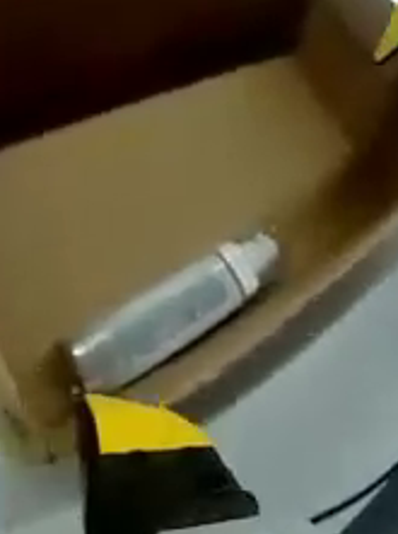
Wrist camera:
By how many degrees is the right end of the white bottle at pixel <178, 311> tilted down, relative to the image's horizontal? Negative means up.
-34
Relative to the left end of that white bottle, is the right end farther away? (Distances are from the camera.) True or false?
true
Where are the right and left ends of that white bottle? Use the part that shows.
<274, 242> and <79, 374>
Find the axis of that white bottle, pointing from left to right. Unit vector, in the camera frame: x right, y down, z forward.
[0.71, -0.46, 0.54]
